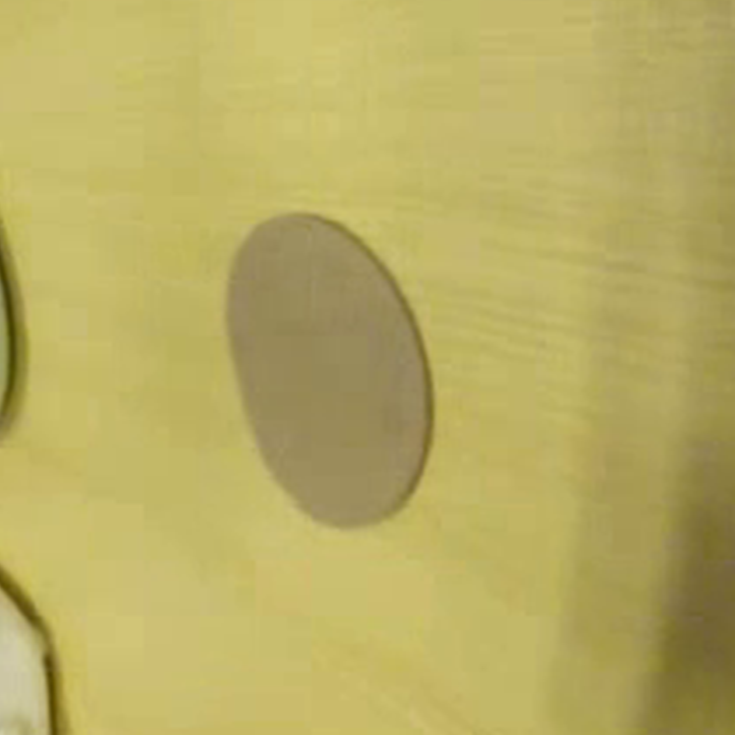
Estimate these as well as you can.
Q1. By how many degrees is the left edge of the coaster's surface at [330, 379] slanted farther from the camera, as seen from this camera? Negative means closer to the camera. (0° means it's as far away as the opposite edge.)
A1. 57

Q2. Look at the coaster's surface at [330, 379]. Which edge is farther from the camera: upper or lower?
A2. lower

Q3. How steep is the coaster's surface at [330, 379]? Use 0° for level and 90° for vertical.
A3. 1 deg

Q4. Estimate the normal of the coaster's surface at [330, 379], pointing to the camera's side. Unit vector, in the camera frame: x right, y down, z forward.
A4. x=-0.81, y=0.17, z=-0.56

